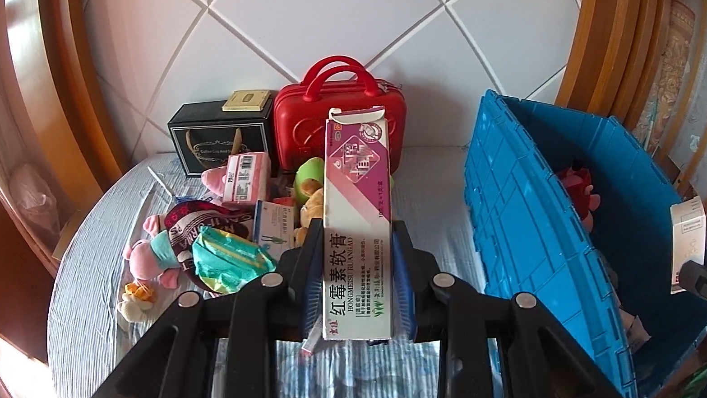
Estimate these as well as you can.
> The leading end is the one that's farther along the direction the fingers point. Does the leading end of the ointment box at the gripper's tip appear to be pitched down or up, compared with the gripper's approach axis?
Up.
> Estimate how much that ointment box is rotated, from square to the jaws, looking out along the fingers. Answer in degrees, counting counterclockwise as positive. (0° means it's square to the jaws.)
1
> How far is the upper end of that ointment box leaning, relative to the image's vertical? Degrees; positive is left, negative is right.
1
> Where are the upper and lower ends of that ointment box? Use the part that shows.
(x=356, y=108) and (x=359, y=341)
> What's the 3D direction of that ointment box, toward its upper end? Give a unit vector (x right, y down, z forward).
[-0.01, -0.99, 0.15]
